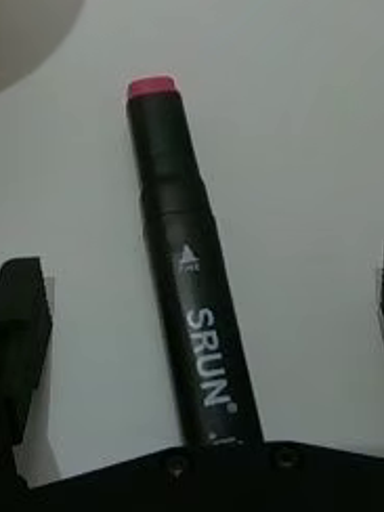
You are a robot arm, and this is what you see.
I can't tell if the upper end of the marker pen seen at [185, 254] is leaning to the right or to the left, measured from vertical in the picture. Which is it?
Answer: left
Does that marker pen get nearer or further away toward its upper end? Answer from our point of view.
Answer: further away
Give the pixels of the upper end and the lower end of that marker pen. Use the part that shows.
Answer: [149, 78] and [224, 450]
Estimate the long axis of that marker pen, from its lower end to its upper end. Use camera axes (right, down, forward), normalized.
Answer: x=-0.20, y=-0.92, z=0.35
